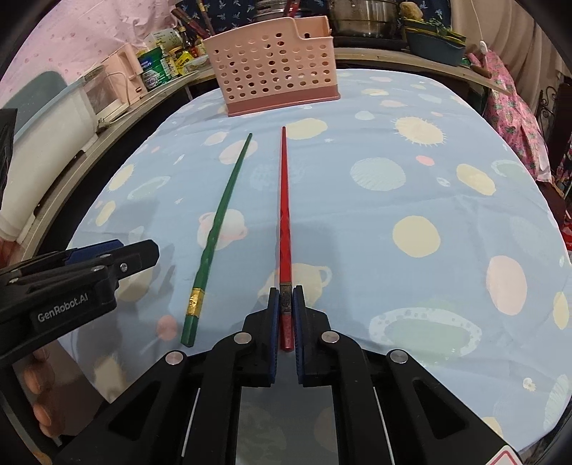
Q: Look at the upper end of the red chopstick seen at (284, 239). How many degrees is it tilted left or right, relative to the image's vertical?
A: Left by 1 degree.
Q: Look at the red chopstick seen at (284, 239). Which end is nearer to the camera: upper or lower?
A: Lower.
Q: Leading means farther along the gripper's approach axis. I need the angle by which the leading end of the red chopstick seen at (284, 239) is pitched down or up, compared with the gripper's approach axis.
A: Up by 40 degrees.
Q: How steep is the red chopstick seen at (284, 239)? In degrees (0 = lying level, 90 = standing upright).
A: 1 degree.
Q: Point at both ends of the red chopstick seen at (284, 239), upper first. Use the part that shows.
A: (283, 126) and (286, 351)
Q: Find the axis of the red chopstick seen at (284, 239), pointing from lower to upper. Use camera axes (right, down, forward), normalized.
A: x=-0.01, y=-0.79, z=0.61
